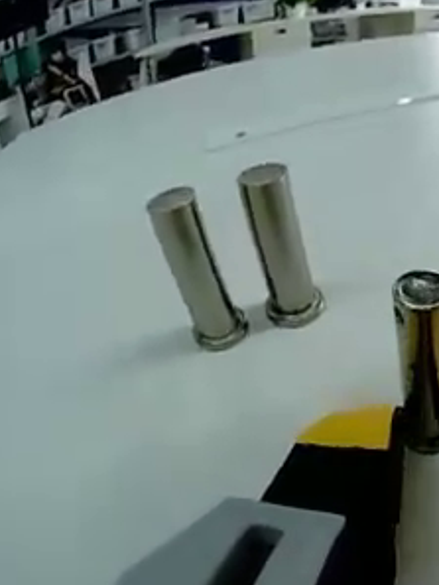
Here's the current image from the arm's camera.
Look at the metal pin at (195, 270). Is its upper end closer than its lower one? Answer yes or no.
Yes
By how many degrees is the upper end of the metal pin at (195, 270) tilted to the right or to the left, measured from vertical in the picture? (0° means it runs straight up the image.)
22 deg to the left
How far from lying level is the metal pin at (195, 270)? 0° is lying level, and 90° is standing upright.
89 deg
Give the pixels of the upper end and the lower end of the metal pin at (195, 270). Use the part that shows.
(166, 191) and (229, 347)
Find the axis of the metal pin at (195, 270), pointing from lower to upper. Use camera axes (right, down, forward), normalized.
(-0.31, -0.76, -0.57)
